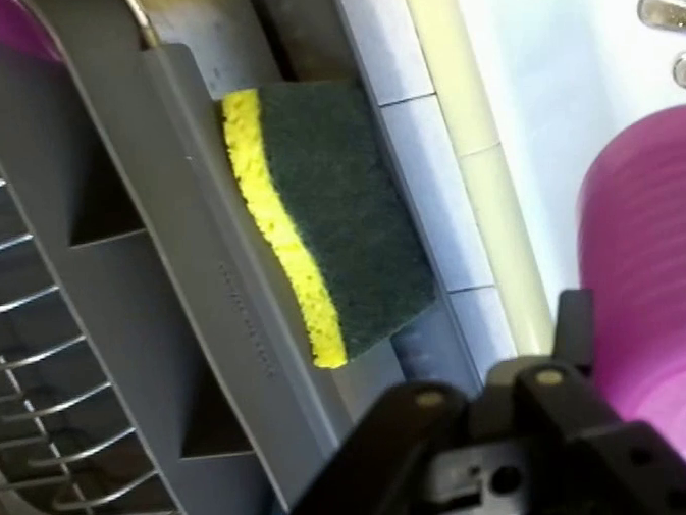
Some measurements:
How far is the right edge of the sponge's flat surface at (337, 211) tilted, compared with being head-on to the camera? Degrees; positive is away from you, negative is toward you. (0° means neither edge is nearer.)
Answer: 48
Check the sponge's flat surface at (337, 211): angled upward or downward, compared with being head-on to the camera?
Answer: Up
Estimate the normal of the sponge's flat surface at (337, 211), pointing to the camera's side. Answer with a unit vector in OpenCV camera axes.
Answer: (0.74, -0.11, -0.66)
